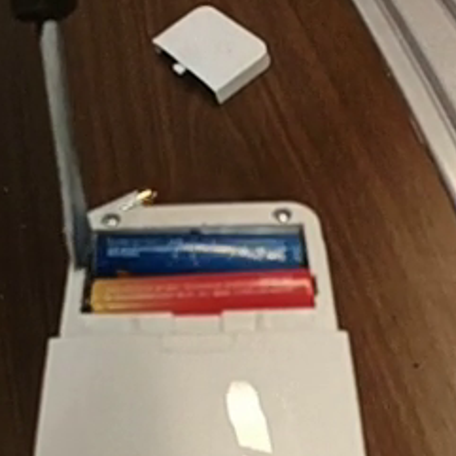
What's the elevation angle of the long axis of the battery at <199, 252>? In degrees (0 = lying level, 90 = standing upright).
16°
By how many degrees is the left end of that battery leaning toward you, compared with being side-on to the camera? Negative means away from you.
2
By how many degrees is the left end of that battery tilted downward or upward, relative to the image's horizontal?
Downward by 3°
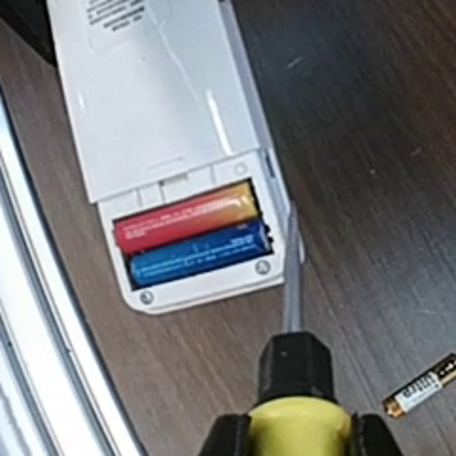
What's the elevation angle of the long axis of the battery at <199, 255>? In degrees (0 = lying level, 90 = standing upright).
15°
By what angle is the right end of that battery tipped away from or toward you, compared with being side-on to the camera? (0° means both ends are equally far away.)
Toward me by 23°
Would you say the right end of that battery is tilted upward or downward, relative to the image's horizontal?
Upward
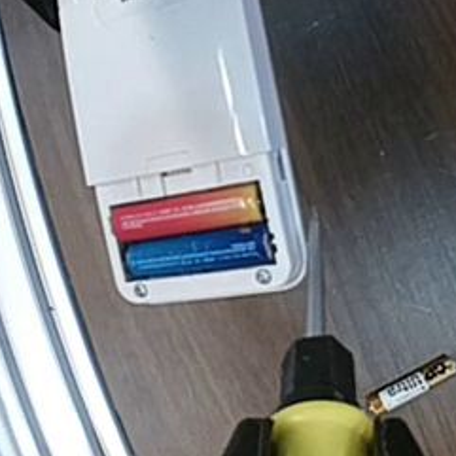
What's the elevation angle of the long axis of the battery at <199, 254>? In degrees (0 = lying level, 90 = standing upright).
16°
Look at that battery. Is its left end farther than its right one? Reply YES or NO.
YES
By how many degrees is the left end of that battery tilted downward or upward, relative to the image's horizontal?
Downward by 7°
